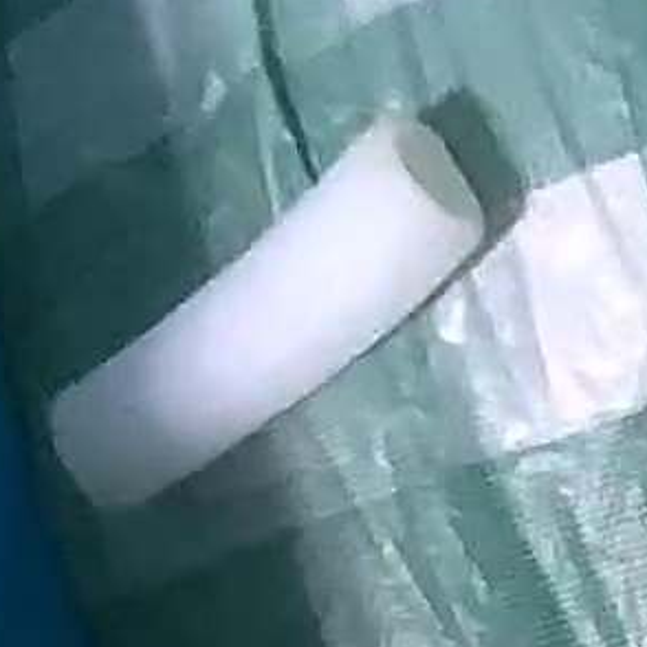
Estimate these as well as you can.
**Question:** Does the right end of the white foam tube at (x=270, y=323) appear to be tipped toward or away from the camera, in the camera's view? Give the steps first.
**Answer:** Ends: right (x=474, y=166); left (x=77, y=491)
Axis, left to right (right, down, forward): x=0.73, y=-0.53, z=-0.43
Result: Toward the camera.

